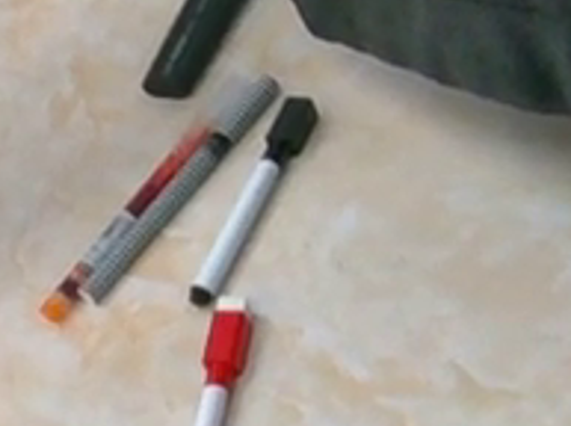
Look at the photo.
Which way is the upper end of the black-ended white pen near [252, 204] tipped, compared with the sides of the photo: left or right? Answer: right
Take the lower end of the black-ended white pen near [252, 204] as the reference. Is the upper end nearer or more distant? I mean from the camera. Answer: more distant
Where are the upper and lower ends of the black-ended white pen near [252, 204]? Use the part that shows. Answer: [308, 98] and [198, 305]
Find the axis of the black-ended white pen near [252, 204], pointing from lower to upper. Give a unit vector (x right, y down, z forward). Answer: x=0.38, y=-0.79, z=0.49
